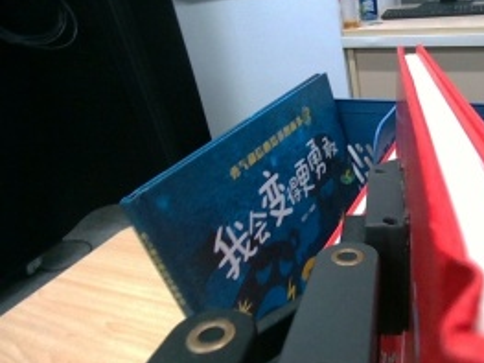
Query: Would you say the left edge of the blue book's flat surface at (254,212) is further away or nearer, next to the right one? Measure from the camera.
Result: nearer
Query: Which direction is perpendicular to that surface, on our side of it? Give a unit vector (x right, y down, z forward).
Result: [0.75, -0.04, -0.66]
